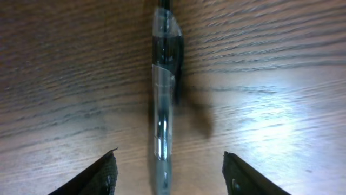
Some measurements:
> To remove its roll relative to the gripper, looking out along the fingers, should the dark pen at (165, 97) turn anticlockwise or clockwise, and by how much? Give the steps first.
Ends: upper (168, 0); lower (161, 194)
Axis, lower to upper (right, down, forward): [0.05, -0.91, -0.41]
Fingers: [0.00, -0.42, 0.91]
Result: Turn it 2 degrees anticlockwise.
